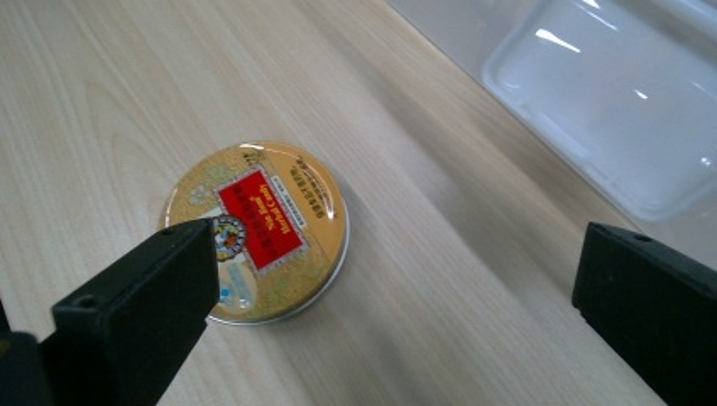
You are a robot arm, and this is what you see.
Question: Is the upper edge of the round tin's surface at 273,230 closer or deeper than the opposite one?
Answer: deeper

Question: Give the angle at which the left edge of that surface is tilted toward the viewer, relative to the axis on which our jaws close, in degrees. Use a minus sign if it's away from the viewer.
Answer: -2

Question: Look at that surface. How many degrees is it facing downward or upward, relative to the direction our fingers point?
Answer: 42 degrees up

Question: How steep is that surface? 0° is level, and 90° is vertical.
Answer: 1 degree

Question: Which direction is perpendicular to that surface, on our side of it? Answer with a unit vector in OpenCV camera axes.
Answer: (-0.02, -0.40, -0.92)

